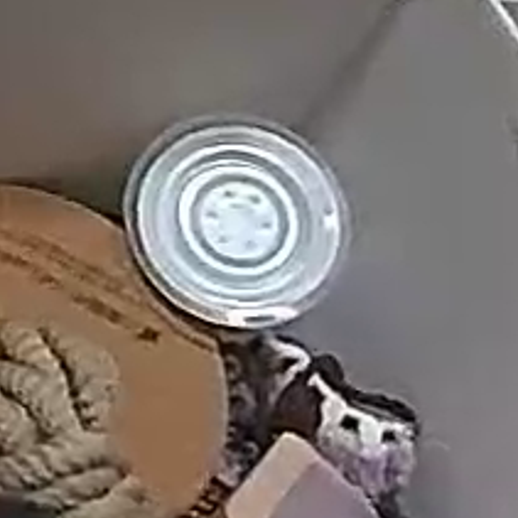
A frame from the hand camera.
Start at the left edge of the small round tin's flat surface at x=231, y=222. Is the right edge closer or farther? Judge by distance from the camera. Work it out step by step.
Normal (right, down, forward): (0.22, -0.42, -0.88)
Result: farther
